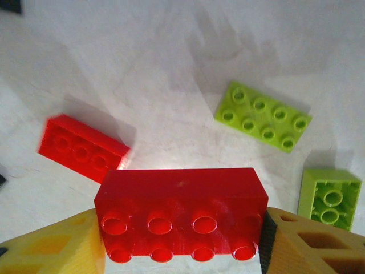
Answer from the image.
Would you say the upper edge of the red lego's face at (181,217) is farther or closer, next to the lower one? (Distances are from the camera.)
closer
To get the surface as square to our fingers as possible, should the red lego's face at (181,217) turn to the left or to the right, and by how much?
turn it left by 1°
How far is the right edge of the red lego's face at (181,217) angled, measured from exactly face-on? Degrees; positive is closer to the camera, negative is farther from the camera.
0
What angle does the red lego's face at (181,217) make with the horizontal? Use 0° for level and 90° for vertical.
6°
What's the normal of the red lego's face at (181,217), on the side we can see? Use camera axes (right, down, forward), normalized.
[0.01, 0.31, -0.95]
